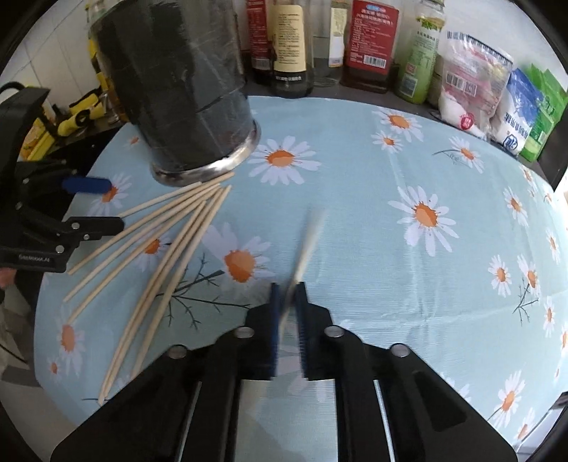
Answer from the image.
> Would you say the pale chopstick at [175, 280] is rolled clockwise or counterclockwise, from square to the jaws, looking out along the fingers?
Clockwise
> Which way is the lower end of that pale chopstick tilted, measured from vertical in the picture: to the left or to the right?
To the left
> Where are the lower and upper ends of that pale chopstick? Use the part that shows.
[133, 378] and [230, 185]
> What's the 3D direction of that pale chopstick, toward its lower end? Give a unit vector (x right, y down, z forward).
x=-0.36, y=0.82, z=-0.43
